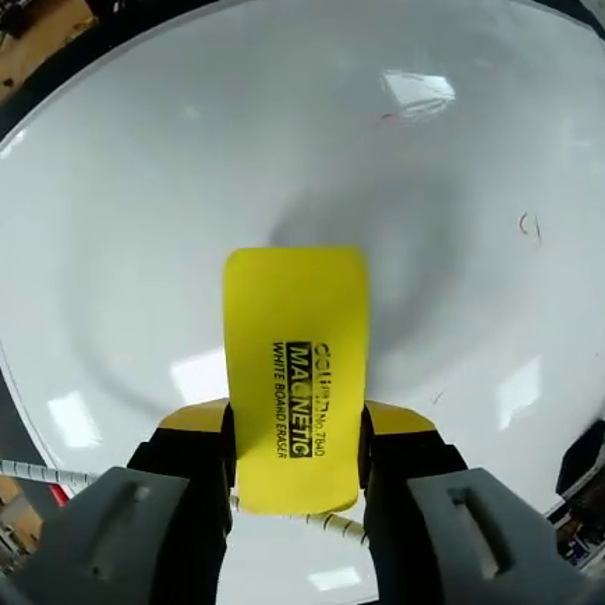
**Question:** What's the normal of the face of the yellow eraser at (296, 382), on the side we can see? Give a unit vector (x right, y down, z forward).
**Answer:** (0.03, 0.05, -1.00)

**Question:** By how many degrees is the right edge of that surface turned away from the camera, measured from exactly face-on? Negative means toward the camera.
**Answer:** 0

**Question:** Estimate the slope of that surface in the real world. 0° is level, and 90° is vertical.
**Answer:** 4°

